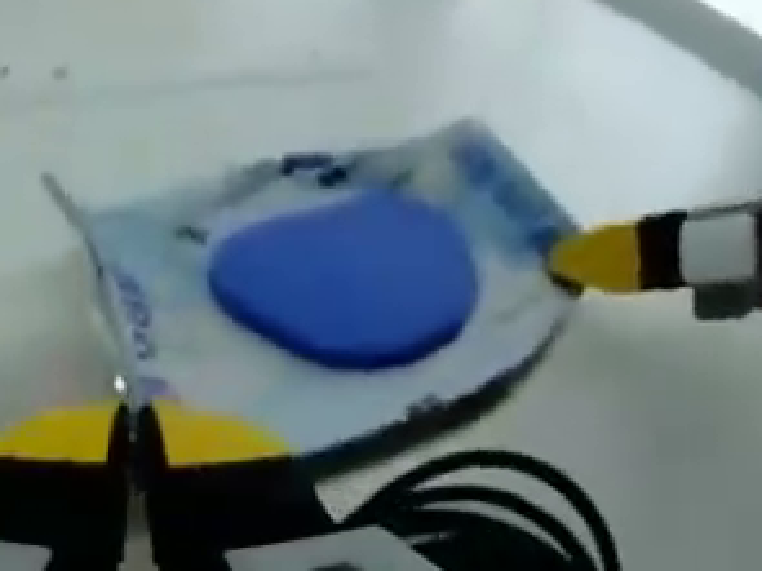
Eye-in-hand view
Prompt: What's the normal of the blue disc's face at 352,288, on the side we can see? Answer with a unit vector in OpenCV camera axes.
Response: x=0.34, y=-0.70, z=-0.63

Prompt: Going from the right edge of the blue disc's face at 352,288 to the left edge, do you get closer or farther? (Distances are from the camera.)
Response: closer

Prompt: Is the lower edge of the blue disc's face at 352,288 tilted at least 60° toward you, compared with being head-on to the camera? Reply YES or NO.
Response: NO

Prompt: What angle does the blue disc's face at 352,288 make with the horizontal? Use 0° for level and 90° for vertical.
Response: 1°

